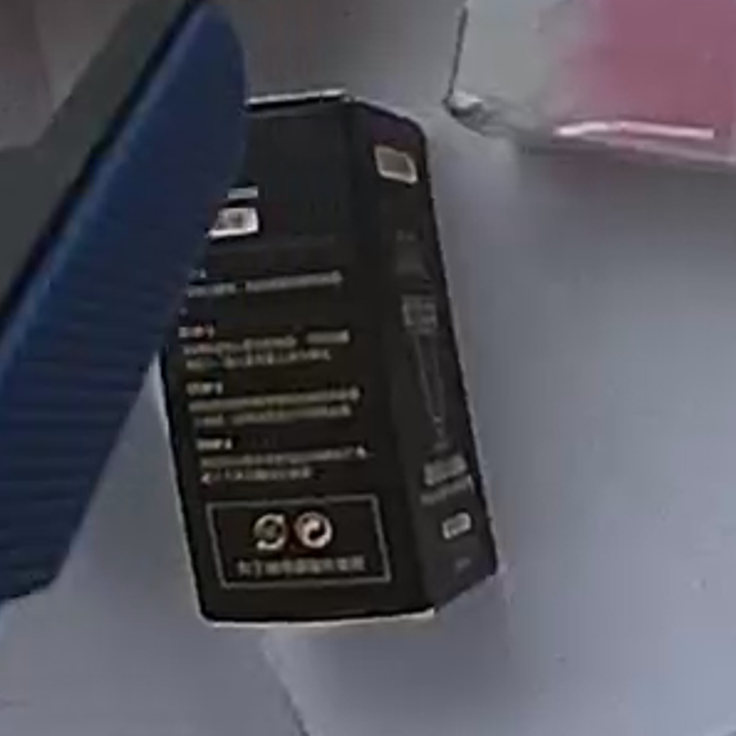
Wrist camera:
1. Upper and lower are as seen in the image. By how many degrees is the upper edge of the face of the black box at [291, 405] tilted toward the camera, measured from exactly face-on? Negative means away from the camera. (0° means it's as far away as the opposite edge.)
4
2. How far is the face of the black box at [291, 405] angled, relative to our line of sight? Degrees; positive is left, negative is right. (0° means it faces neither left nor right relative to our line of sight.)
21
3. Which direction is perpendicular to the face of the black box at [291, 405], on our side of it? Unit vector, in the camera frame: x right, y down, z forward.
(-0.31, 0.04, -0.95)
